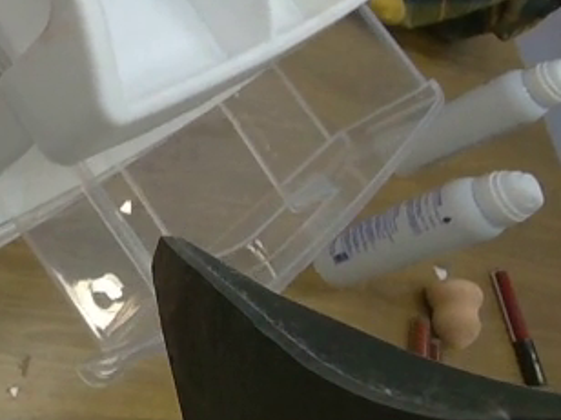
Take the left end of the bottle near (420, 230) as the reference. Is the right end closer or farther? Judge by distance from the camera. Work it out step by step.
Ends: right (539, 185); left (316, 270)
Axis, left to right (right, down, forward): [0.71, -0.38, -0.59]
Result: Closer
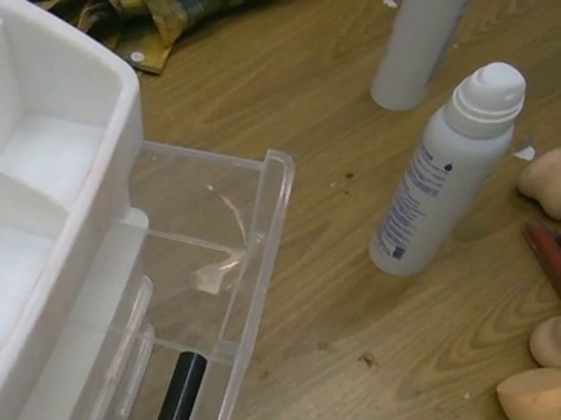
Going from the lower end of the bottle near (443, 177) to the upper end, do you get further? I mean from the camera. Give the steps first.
Ends: upper (511, 65); lower (387, 272)
Axis, lower to upper (right, down, forward): [0.16, -0.66, -0.73]
Result: No
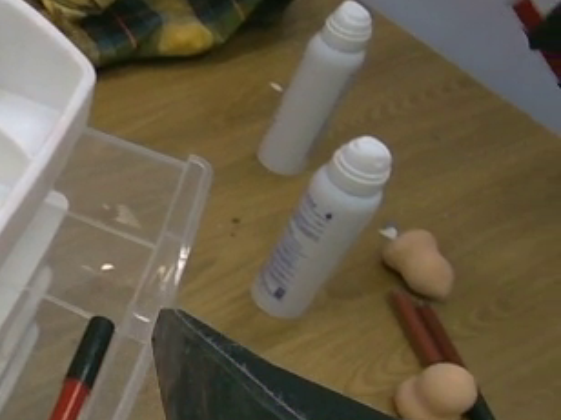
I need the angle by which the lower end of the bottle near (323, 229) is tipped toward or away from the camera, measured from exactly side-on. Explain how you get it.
Ends: lower (270, 314); upper (378, 140)
Axis, upper to lower (right, down, forward): [-0.35, 0.71, 0.61]
Result: Away from the camera by 38°
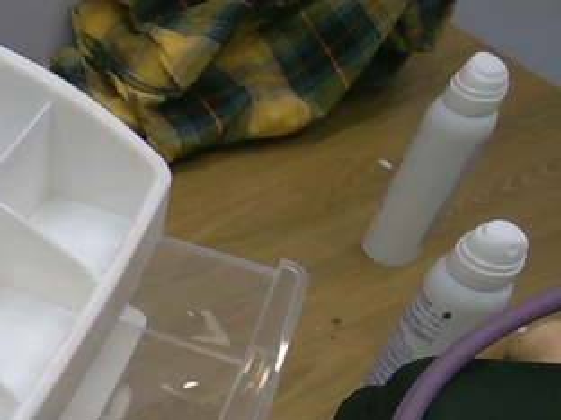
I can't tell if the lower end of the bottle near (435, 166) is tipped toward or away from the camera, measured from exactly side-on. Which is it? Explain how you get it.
Ends: lower (382, 262); upper (498, 55)
Axis, upper to lower (right, down, forward): [-0.23, 0.77, 0.60]
Result: Away from the camera
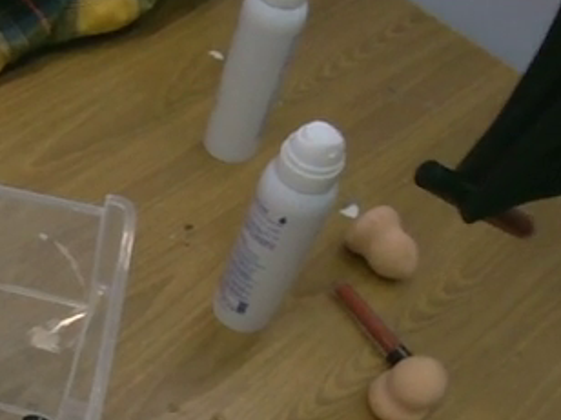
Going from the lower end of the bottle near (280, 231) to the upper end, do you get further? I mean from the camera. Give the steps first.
Ends: upper (325, 122); lower (238, 331)
Axis, lower to upper (right, down, forward): [0.27, -0.72, -0.64]
Result: No
